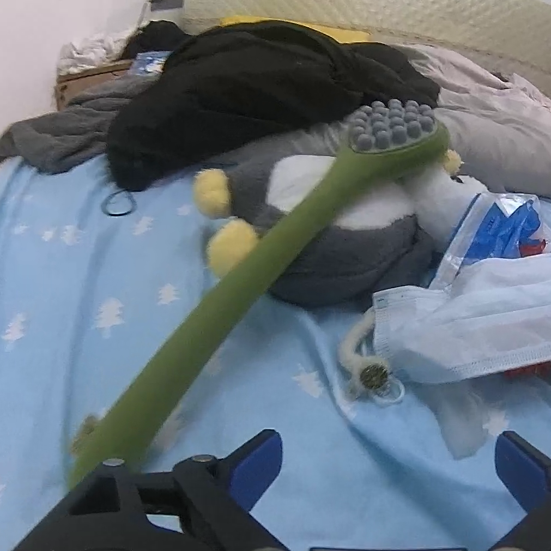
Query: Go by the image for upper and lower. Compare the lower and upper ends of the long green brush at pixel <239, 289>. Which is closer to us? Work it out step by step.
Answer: Ends: lower <84, 498>; upper <428, 107>
Axis, upper to lower (right, down, forward): x=-0.61, y=0.68, z=-0.41
Result: Lower.
